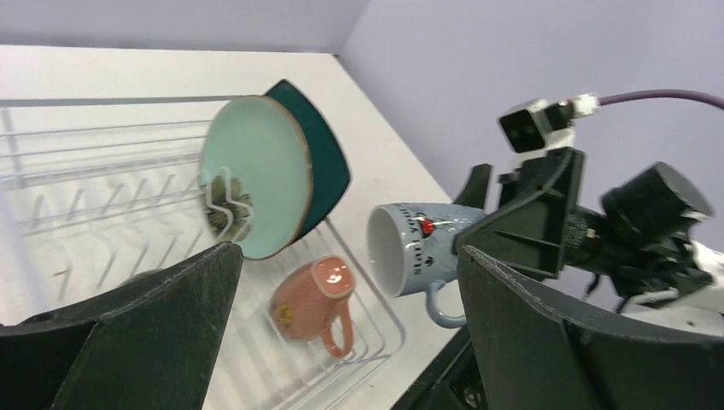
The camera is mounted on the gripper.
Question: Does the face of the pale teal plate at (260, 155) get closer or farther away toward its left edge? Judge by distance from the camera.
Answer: Farther away

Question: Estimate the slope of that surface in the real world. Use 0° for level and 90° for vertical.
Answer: 78°

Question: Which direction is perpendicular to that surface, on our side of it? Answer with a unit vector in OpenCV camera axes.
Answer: x=-0.51, y=0.16, z=-0.84

